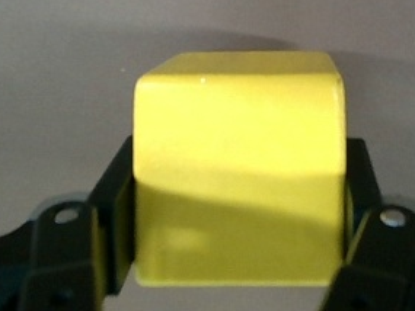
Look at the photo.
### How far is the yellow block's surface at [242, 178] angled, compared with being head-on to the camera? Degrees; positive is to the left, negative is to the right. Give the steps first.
Normal (right, down, forward): x=-0.13, y=0.24, z=-0.96
Result: 4

